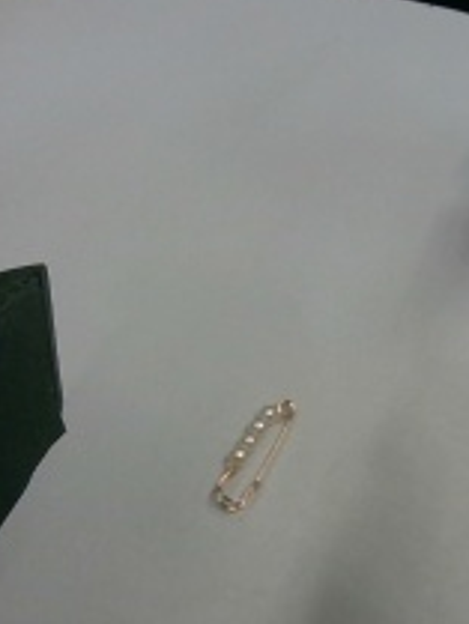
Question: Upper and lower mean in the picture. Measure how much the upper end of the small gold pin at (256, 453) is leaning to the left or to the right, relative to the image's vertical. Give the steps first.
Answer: Ends: upper (288, 399); lower (222, 510)
Result: 31 degrees right

